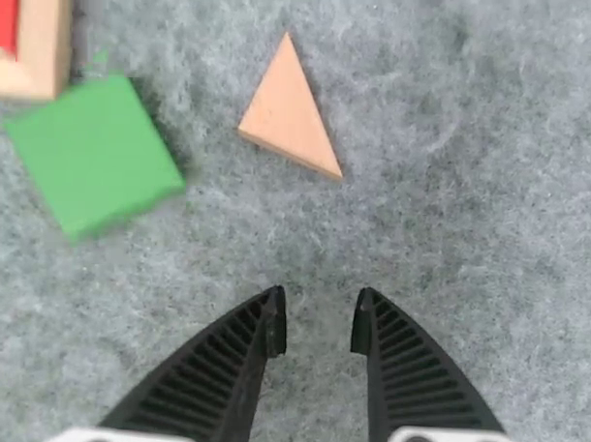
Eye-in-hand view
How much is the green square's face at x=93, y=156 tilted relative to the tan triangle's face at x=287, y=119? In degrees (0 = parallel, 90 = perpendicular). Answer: 3°.
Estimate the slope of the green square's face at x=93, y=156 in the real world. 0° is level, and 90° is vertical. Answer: 1°.
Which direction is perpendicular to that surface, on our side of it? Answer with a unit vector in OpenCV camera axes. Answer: (0.16, -0.03, -0.99)
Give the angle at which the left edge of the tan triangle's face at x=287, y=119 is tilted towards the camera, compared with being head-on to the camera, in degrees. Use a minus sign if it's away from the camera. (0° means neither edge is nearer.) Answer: 6
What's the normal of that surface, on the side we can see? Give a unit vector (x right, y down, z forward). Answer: (0.11, 0.00, -0.99)
